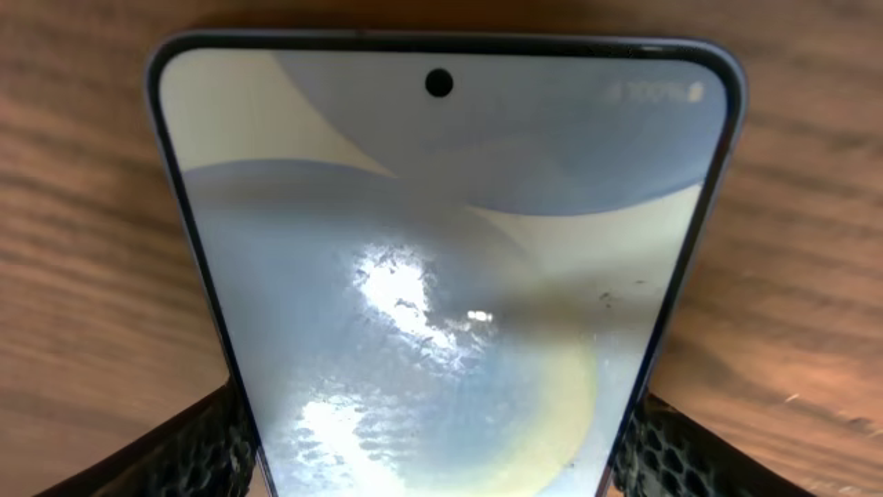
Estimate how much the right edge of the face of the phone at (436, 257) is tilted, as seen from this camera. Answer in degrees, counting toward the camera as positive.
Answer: 3
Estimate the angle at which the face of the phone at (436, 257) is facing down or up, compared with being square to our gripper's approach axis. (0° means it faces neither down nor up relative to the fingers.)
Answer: down by 3°
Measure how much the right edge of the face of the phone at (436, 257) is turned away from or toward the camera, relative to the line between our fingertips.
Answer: toward by 1°
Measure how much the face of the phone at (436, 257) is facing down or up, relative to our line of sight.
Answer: down by 30°
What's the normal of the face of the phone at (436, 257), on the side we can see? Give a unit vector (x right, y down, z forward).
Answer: (-0.03, 0.49, -0.87)
